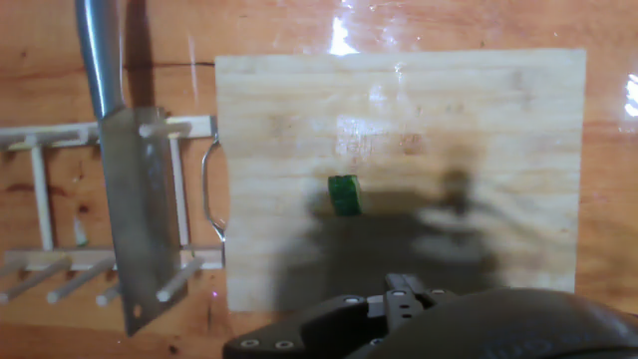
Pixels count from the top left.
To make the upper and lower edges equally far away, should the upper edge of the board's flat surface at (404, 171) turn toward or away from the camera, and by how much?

turn it 7 degrees away from the camera

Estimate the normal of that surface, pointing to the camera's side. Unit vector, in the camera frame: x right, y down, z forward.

x=-0.05, y=0.14, z=-0.99

